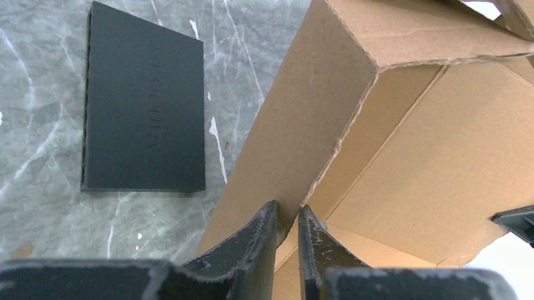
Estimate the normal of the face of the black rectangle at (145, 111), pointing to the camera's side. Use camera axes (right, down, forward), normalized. x=0.61, y=-0.19, z=-0.77
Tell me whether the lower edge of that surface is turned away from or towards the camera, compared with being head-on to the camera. towards
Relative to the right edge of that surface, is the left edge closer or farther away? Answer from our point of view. closer
